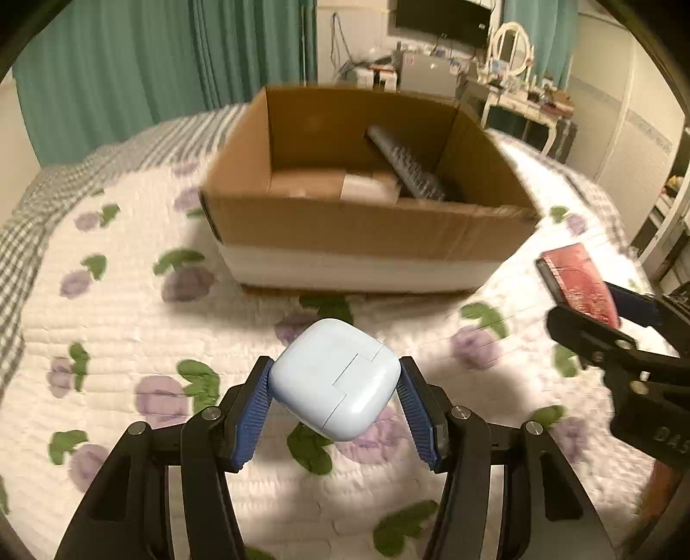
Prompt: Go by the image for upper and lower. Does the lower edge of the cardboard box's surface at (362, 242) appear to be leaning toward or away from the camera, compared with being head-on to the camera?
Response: away

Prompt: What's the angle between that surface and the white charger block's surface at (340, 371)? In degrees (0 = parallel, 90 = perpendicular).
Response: 82 degrees

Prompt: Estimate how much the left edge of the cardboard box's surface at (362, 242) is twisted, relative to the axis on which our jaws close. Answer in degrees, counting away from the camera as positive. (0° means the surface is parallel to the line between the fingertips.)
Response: -2

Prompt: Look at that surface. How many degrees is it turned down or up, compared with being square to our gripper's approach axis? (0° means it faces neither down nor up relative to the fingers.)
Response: down by 44 degrees

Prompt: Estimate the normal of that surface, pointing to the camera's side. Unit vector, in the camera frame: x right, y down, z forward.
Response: x=0.05, y=0.83, z=-0.56

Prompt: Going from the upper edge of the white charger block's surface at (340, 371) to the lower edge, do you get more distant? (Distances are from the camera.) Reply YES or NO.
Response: NO

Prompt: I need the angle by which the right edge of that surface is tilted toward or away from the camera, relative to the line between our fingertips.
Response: away by 1 degree

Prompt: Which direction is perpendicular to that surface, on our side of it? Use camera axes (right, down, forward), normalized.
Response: x=0.07, y=-0.67, z=-0.74

